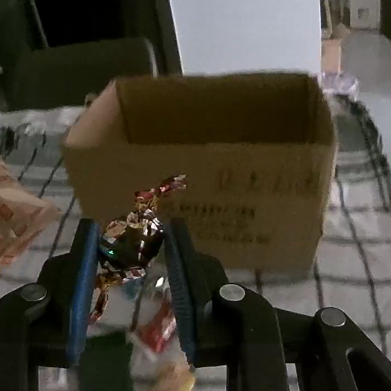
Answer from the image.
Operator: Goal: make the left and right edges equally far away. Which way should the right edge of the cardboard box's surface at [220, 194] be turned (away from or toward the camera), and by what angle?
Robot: turn it 10 deg away from the camera
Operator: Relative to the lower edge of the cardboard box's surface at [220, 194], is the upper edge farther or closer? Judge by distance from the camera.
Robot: closer
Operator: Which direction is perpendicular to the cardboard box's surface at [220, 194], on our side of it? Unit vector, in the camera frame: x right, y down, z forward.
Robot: [-0.19, 0.67, -0.72]
